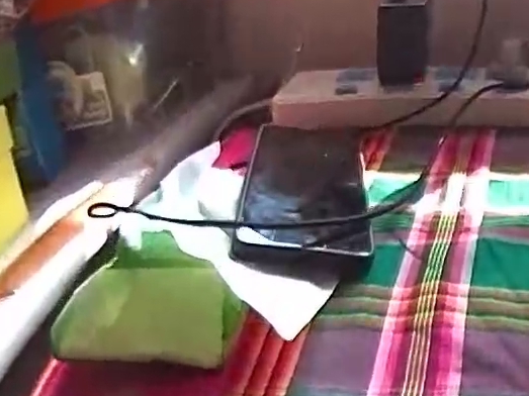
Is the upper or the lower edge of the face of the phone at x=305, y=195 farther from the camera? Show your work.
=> Normal (right, down, forward): (0.14, -0.88, -0.46)
Result: Upper.
